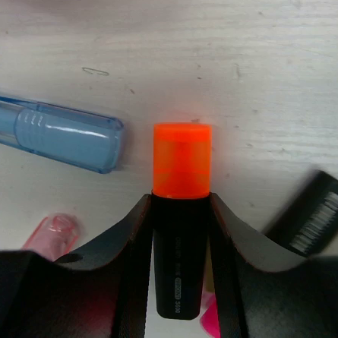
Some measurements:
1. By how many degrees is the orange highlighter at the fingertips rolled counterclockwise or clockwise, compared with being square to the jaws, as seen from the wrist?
Clockwise by 1 degree.
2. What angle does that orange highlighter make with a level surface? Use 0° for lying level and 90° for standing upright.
4 degrees.
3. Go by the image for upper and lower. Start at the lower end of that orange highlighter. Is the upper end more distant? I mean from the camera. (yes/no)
No.
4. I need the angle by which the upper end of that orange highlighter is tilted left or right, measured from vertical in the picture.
0 degrees.
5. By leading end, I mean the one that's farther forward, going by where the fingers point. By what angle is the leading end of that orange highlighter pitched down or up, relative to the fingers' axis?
Up by 51 degrees.
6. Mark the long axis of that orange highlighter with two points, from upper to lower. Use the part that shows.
(180, 123) and (179, 319)
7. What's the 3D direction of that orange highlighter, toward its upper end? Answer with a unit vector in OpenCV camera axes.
x=0.00, y=-0.98, z=-0.22
